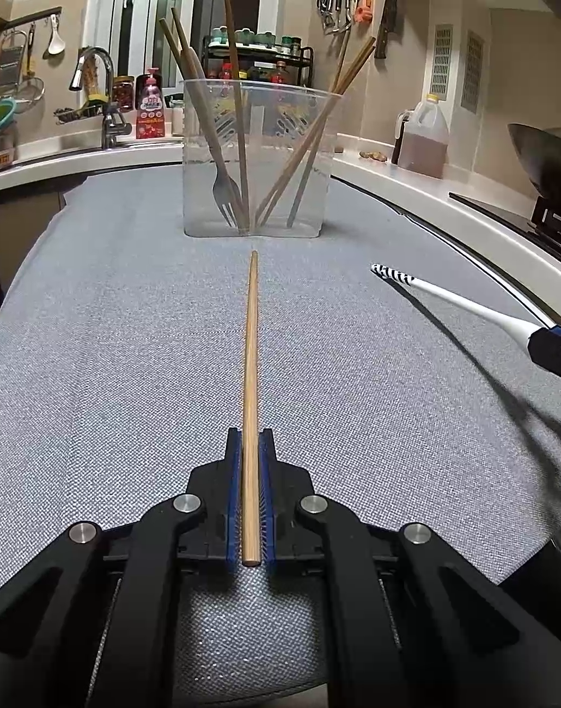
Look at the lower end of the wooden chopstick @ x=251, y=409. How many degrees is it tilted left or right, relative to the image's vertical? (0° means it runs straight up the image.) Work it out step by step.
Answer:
Ends: lower x=249, y=567; upper x=252, y=251
Result: 1° left
